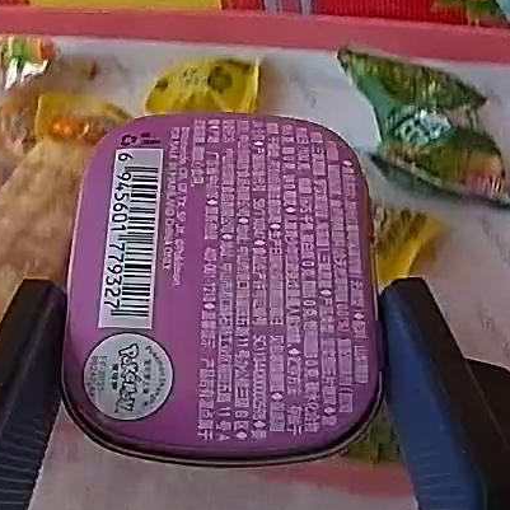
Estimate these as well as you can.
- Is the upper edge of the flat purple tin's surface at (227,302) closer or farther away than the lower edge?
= Farther away.
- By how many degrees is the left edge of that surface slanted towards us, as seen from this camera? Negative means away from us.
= 2
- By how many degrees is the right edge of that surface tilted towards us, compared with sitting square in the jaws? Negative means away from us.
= -2
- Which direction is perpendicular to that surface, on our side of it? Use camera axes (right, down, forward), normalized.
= [0.06, -0.42, -0.90]
